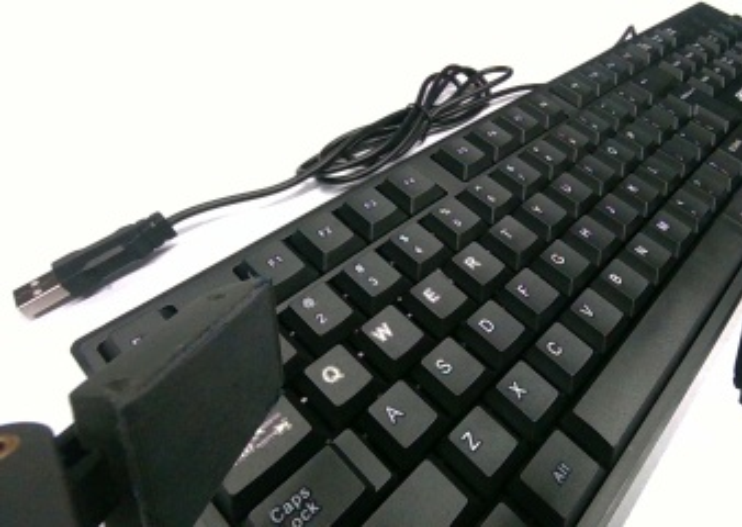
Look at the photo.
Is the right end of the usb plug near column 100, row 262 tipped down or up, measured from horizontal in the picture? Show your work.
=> Ends: right column 168, row 222; left column 18, row 308
Result: Up
